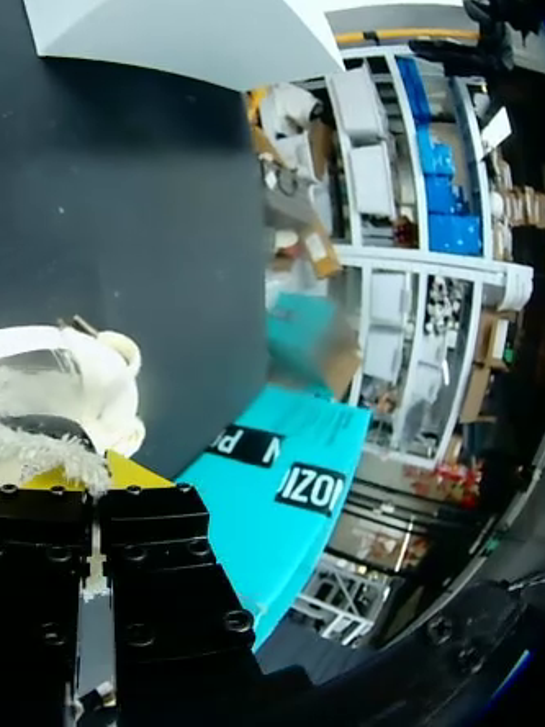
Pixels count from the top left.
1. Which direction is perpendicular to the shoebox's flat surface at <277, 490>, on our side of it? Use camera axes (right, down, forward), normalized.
x=0.01, y=-0.88, z=-0.48
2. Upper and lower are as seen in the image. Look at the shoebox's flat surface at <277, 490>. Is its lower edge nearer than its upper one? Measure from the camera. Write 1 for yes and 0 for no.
1
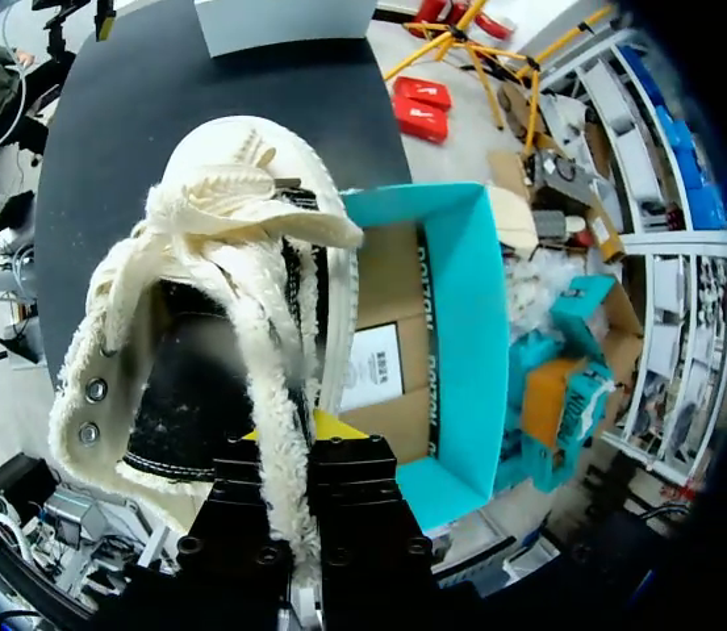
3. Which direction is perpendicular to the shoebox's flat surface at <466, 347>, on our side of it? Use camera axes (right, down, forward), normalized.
x=-0.89, y=0.19, z=-0.41
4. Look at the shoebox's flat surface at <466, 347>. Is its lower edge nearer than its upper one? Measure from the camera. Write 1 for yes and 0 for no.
0
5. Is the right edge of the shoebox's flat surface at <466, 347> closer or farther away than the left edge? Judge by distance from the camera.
closer
